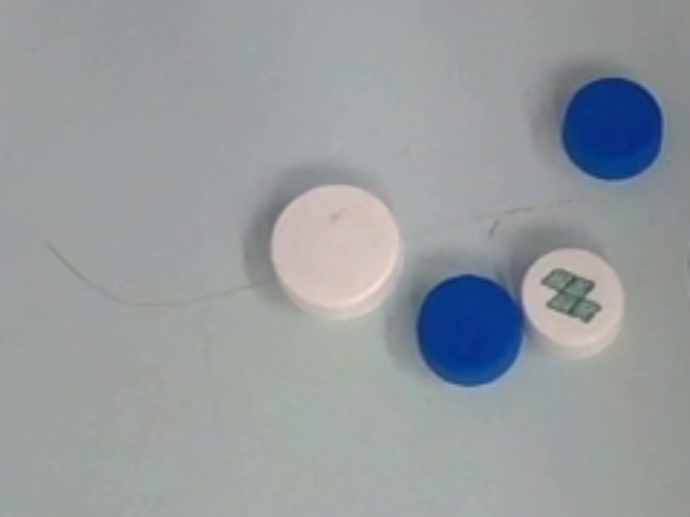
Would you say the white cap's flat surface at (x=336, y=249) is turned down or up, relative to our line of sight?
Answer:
up
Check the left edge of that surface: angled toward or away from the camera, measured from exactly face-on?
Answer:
away
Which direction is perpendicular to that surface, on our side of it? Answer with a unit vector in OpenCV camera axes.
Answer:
(-0.14, -0.31, -0.94)
